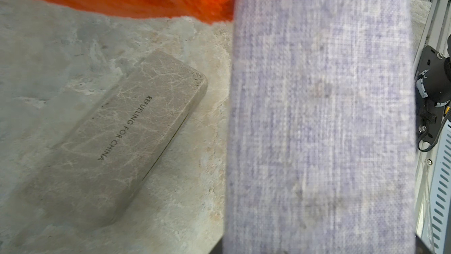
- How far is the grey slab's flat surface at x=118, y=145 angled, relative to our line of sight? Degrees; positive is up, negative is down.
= 15
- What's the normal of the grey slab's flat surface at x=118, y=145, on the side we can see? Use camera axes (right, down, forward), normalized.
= (0.00, -0.28, -0.96)
